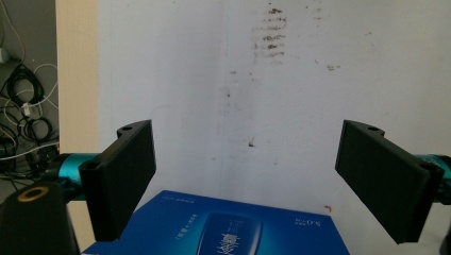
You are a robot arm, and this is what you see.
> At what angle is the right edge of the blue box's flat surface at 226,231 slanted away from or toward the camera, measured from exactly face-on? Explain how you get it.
Normal (right, down, forward): [0.07, -0.99, -0.12]
Result: Away by 8°
